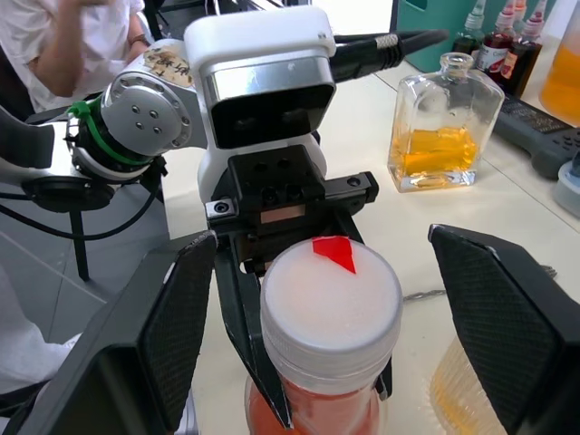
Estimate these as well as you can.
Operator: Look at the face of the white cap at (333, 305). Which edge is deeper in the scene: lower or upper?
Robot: the upper edge
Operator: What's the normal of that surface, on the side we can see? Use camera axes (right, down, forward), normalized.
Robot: [0.01, -0.72, -0.70]
